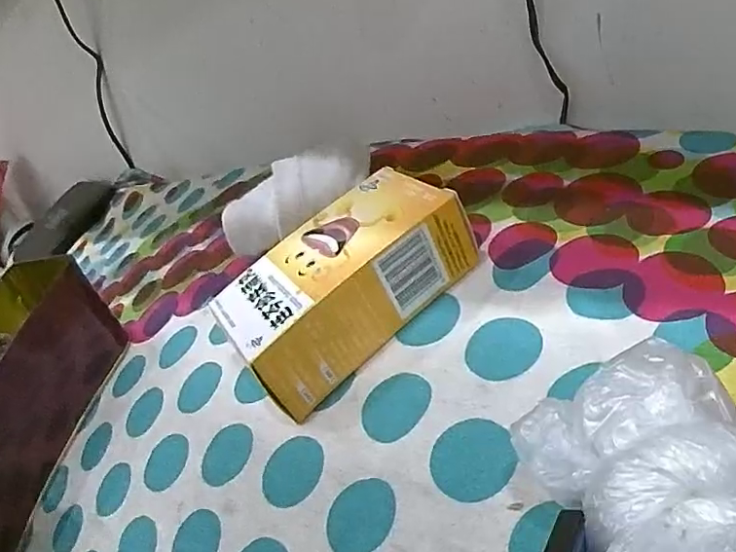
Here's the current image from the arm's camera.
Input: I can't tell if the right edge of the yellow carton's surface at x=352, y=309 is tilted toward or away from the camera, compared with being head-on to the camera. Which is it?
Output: Away.
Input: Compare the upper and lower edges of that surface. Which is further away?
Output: The lower edge.
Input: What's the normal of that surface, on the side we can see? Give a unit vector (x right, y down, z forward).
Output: [0.45, 0.25, -0.86]
